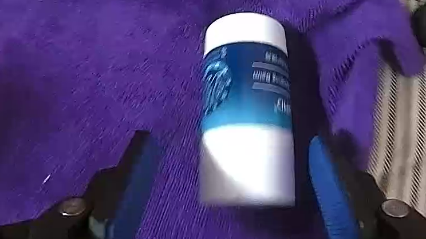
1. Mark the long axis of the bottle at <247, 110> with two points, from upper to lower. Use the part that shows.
<243, 12> and <250, 208>
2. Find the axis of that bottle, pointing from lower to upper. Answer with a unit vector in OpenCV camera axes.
[0.00, -0.96, 0.28]
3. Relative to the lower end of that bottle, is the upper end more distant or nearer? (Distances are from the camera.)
More distant
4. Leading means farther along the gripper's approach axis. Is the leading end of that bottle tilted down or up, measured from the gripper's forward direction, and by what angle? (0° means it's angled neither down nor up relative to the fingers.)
Up by 47 degrees
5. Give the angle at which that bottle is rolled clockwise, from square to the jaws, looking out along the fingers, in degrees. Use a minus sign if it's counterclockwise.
-2
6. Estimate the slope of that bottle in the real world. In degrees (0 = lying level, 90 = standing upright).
1 degree
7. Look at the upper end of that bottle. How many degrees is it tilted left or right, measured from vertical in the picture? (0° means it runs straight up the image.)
Left by 2 degrees
